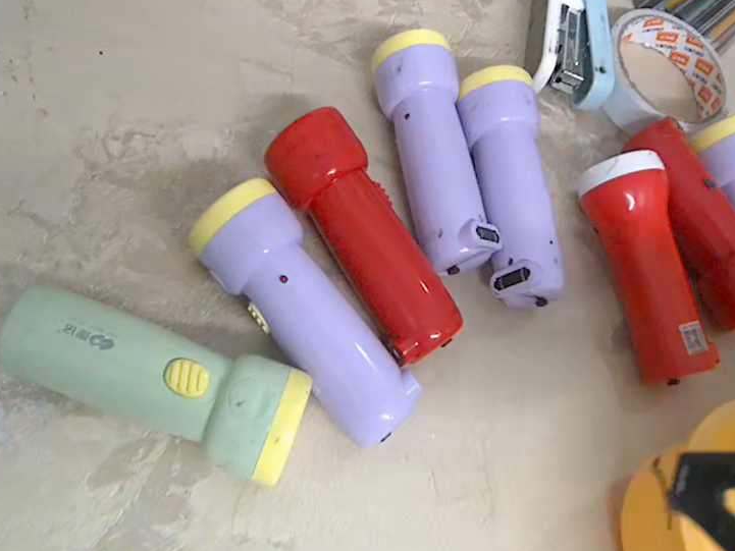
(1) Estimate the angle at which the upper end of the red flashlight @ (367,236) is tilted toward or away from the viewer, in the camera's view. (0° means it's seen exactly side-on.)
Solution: 9° away
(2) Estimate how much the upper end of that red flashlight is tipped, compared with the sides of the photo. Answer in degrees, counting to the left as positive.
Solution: 32
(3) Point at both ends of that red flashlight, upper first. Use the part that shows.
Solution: (295,120) and (437,349)
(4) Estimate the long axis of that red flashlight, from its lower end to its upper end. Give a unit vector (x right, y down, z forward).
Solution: x=-0.55, y=-0.83, z=0.10
